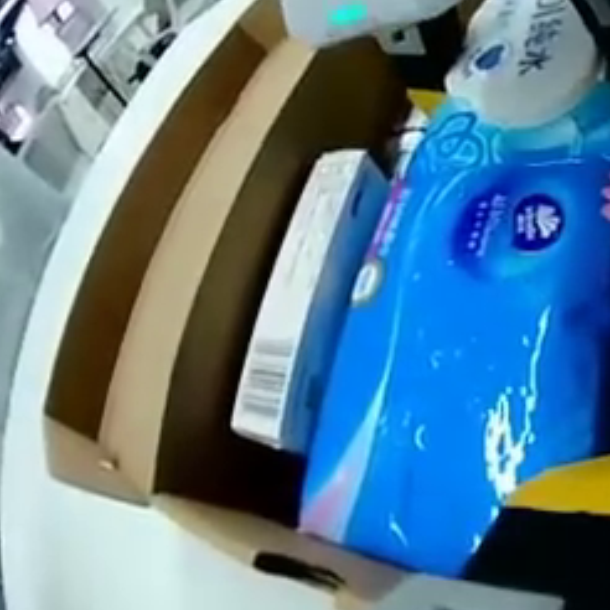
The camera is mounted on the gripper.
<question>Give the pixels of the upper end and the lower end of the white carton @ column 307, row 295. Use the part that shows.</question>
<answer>column 360, row 150 and column 270, row 445</answer>
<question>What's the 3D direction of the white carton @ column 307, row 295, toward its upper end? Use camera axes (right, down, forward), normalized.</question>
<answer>[0.31, -0.91, 0.29]</answer>
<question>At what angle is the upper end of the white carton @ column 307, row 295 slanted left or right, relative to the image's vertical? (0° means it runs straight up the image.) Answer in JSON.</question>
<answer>{"direction": "right", "degrees": 17}</answer>
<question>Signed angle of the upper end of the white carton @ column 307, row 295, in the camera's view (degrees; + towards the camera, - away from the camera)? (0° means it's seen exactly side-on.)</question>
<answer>-20</answer>
